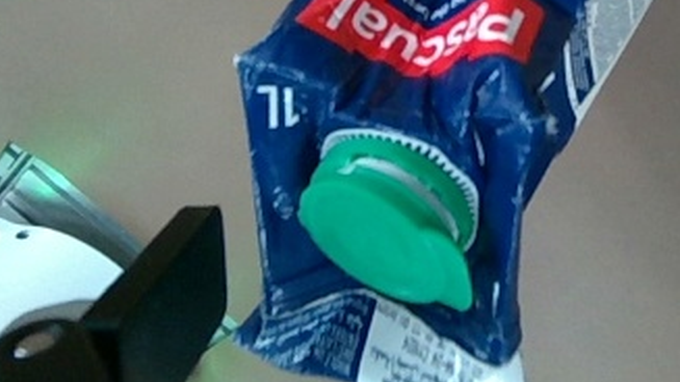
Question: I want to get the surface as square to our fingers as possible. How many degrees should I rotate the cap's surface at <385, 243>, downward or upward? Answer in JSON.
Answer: {"turn": "up", "degrees": 28}

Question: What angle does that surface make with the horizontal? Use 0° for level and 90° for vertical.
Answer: 7°

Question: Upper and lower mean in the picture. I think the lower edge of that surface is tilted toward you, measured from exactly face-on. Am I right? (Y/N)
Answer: N

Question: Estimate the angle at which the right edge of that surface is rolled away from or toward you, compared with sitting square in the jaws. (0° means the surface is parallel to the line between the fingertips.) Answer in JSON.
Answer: {"direction": "toward", "degrees": 23}

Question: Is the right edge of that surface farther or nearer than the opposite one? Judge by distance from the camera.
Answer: nearer

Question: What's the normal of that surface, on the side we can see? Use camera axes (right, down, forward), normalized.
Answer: x=-0.51, y=0.71, z=-0.48

